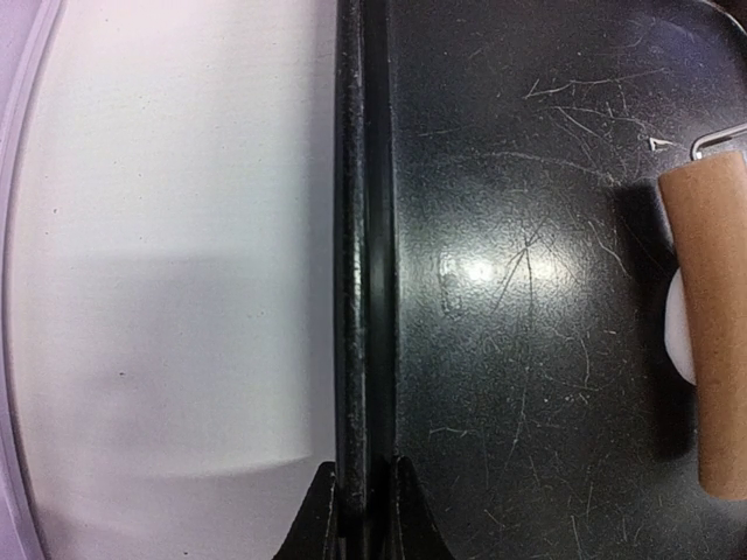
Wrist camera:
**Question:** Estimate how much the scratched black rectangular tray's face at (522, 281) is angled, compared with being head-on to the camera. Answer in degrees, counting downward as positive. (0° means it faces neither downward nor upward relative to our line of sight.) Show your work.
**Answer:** Normal (right, down, forward): (0.05, -0.06, -1.00)
Result: -4

